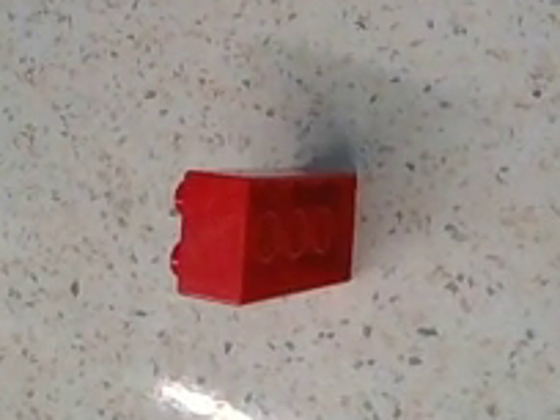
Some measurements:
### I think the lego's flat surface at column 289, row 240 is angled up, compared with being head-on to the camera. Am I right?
No

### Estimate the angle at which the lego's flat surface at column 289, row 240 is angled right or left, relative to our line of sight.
Right by 60°

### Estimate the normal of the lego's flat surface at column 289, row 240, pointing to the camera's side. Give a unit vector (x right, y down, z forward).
(0.86, 0.11, -0.51)

